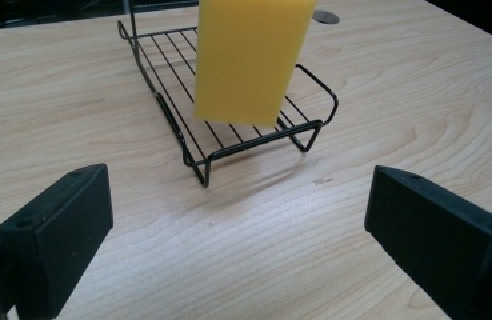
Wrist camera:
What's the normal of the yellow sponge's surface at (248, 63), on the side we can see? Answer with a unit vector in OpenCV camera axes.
[0.03, 0.76, -0.65]

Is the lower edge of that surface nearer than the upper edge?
Nope.

